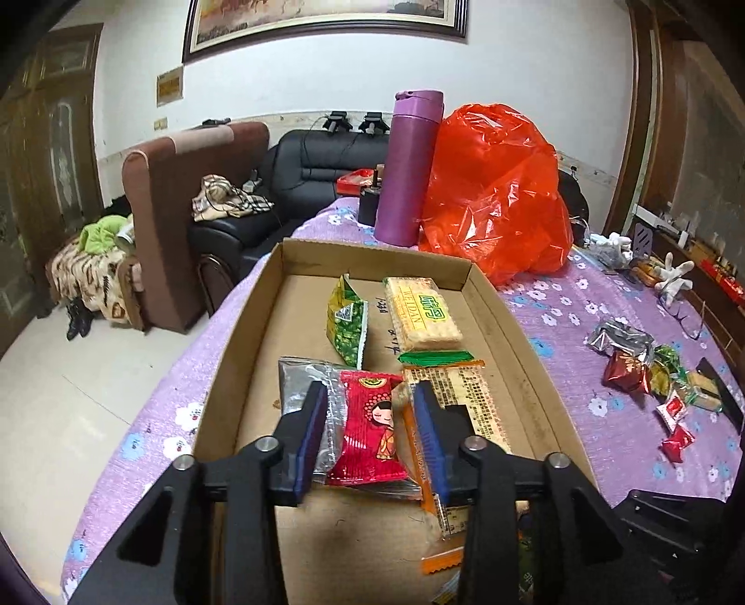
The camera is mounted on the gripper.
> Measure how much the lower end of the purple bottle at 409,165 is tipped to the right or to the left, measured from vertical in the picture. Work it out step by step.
Ends: lower 394,244; upper 423,88
Result: To the left by 11 deg.
